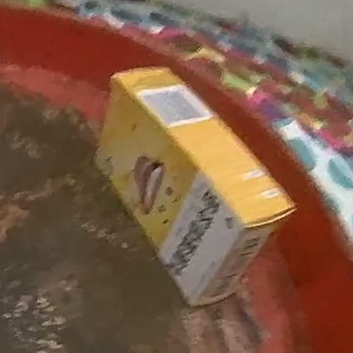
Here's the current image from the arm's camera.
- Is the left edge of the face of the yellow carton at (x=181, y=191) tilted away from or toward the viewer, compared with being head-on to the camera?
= Away.
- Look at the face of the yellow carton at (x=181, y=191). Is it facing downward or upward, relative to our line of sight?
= Down.
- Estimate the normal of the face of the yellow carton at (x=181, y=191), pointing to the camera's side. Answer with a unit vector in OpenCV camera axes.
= x=-0.75, y=0.19, z=-0.63
